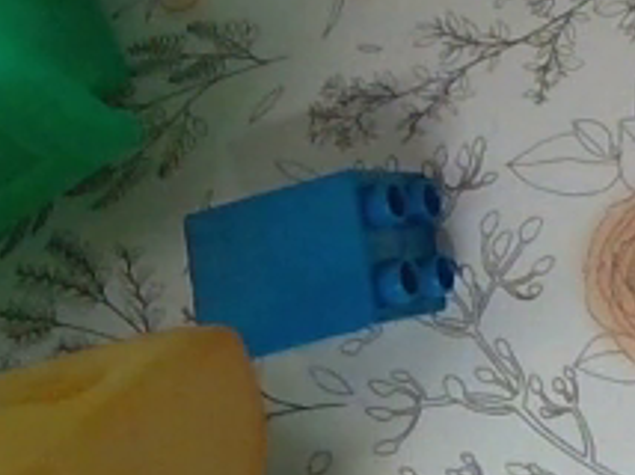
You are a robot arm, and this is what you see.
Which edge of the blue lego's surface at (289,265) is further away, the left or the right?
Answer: Left.
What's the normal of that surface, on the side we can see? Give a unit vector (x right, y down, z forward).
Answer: x=-0.52, y=0.02, z=-0.85
